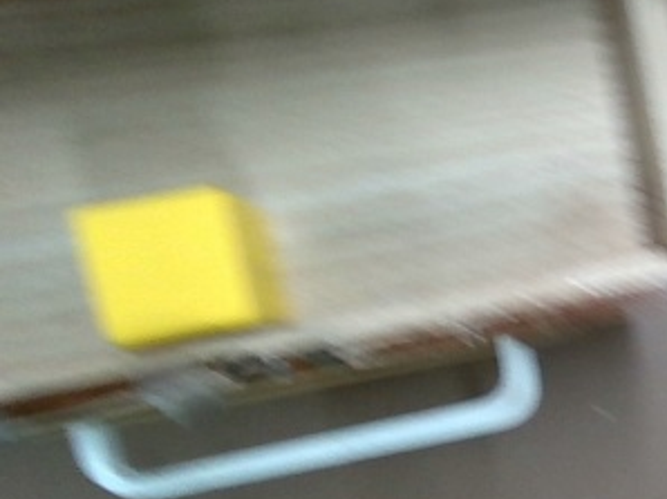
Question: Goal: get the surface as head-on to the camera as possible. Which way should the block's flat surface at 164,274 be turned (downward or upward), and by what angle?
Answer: Turn it 7° downward

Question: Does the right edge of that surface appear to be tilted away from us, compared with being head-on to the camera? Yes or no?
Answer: No

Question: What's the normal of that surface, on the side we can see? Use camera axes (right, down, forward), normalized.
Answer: (-0.21, -0.15, -0.97)

